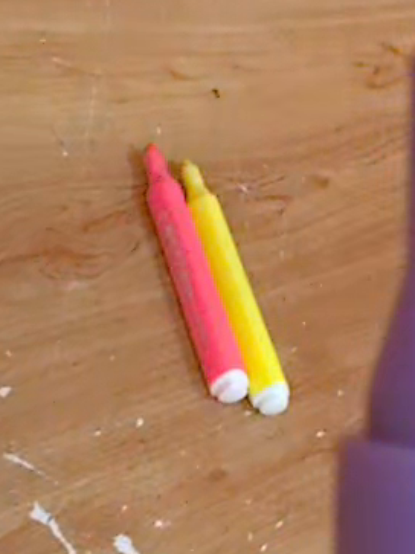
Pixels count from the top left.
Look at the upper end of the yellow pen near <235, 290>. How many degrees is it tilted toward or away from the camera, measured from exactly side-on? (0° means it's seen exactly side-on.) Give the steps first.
Ends: upper <188, 161>; lower <280, 413>
Axis, lower to upper (right, down, forward): x=-0.28, y=-0.76, z=0.59
Result: 35° away from the camera
